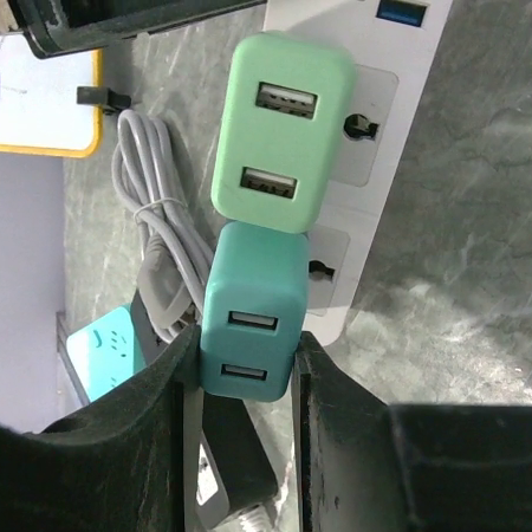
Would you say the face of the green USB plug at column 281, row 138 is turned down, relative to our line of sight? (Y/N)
Y
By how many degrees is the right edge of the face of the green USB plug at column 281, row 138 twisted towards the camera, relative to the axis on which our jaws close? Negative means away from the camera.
4
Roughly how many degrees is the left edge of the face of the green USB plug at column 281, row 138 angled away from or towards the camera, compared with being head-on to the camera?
Away by 3°.
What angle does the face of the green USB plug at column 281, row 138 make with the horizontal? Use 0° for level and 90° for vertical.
52°.
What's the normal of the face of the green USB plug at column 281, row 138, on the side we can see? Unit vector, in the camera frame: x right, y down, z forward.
(-0.08, 0.41, -0.91)
